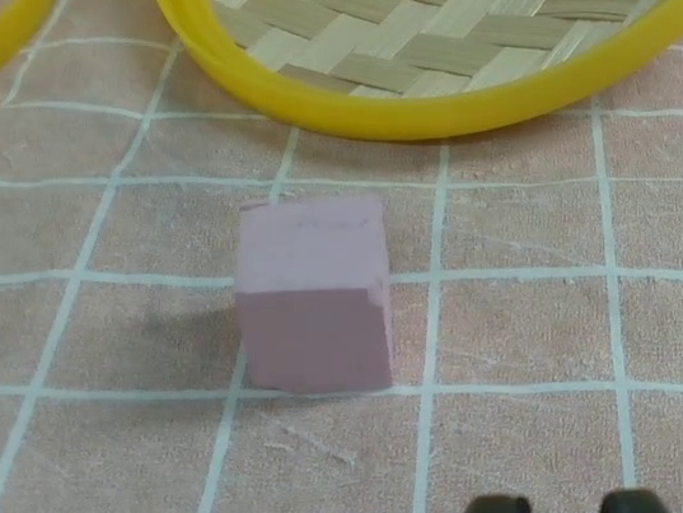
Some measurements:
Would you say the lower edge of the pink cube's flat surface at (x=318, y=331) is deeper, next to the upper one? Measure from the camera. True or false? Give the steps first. Normal (right, down, forward): x=-0.07, y=0.67, z=-0.74
Result: true
